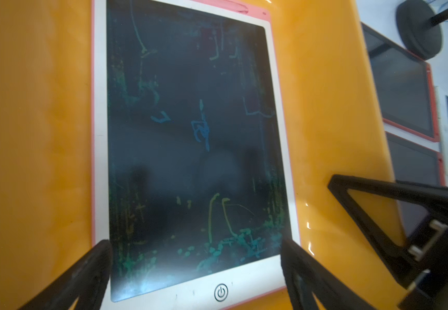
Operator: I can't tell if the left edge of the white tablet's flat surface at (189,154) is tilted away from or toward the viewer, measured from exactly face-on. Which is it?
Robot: Toward the viewer
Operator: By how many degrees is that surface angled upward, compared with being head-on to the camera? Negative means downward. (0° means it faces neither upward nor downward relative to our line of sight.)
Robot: 5
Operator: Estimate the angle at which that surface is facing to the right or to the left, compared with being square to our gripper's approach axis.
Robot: 21° to the right
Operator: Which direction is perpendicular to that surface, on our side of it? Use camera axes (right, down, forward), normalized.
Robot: x=0.45, y=-0.09, z=-0.89
